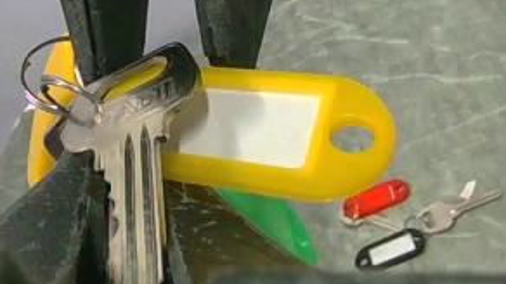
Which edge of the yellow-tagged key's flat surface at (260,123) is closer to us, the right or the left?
The right edge
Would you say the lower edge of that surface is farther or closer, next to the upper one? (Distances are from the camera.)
Closer
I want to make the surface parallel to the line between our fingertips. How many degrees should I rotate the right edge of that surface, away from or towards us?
Turn it 23° away from us
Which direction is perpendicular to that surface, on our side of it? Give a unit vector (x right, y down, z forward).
(-0.28, -0.50, -0.82)
